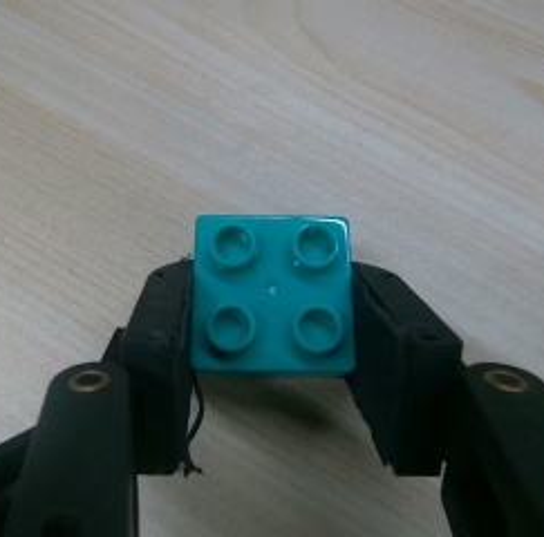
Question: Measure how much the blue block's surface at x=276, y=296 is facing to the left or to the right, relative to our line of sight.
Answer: Right by 6°.

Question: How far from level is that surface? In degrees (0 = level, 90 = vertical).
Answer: 3°.

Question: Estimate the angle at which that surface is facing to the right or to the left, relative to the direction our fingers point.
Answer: 0°.

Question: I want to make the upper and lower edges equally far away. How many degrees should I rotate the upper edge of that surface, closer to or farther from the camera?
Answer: Turn it closer to the camera by 12°.

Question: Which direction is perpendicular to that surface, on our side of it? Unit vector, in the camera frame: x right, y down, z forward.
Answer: (0.09, -0.26, -0.96)

